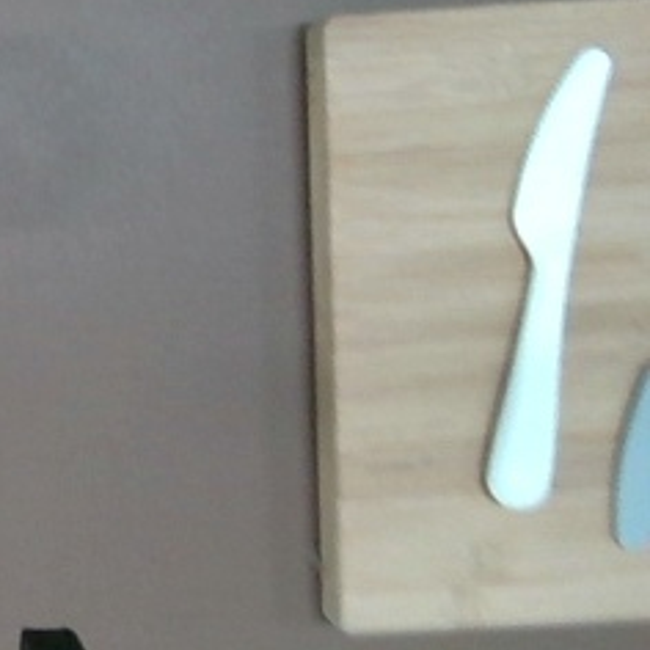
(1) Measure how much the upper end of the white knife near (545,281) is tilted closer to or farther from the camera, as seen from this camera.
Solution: closer by 1°
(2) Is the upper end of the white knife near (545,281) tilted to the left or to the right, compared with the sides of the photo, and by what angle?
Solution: right by 6°
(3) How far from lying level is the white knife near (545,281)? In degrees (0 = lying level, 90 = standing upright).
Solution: 0°
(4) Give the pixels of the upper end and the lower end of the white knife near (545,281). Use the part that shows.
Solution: (571,48) and (519,509)
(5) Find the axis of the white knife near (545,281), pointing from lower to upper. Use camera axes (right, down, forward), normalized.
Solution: (0.10, -0.99, -0.07)
